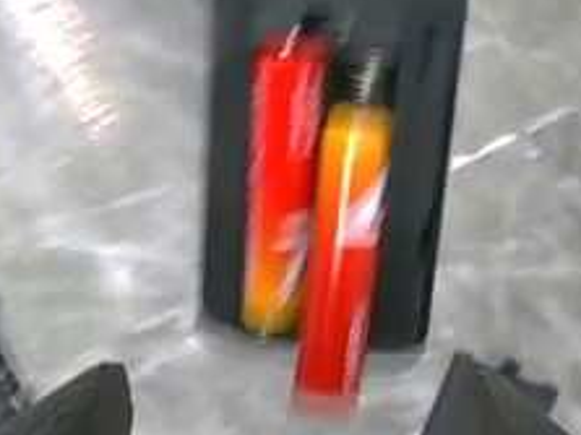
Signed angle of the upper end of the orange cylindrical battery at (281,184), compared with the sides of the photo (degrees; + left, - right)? -4
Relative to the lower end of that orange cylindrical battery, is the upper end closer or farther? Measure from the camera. closer
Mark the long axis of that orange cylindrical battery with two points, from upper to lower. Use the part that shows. (293,31) and (270,335)
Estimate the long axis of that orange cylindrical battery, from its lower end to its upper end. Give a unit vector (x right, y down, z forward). (0.08, -0.95, -0.30)
